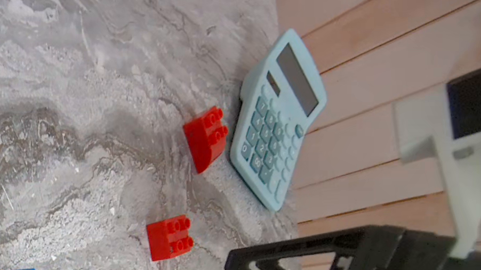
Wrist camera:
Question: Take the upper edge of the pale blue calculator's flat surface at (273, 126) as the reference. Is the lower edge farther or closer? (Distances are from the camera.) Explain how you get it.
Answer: Normal (right, down, forward): [0.86, -0.16, -0.49]
Result: closer

